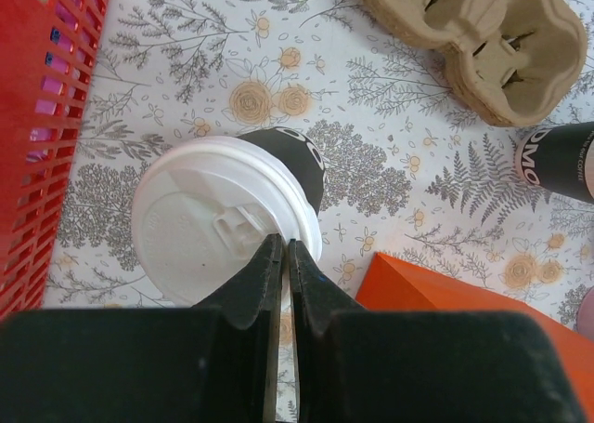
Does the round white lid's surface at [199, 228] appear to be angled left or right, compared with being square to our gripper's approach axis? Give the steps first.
Normal (right, down, forward): [-0.20, 0.43, -0.88]
Fingers: [-0.01, -0.78, 0.62]
Result: left
